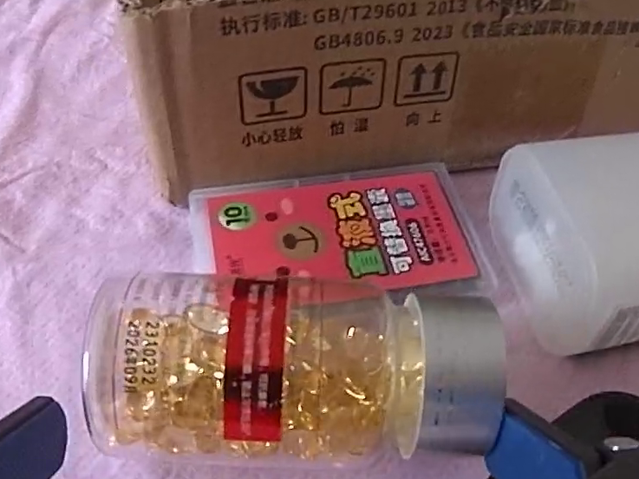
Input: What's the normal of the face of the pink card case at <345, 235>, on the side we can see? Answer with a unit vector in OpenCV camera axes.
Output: (0.05, -0.63, -0.77)
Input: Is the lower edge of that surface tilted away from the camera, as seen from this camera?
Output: nope
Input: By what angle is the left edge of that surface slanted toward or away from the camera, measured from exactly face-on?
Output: toward by 6°
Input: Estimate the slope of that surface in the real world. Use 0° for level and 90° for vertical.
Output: 1°
